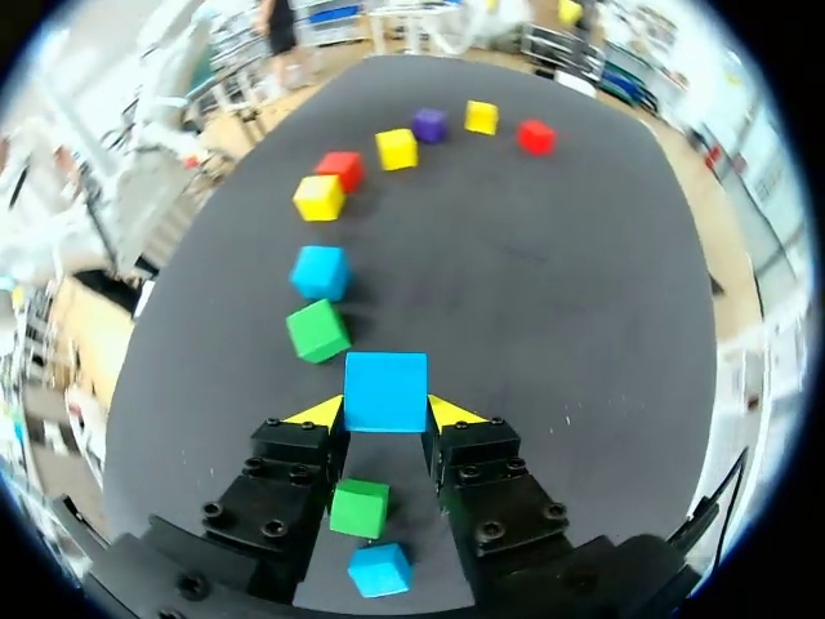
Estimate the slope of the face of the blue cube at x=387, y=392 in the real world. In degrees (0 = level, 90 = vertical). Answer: 7°
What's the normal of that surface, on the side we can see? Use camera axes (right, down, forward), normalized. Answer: (0.06, -0.42, -0.91)
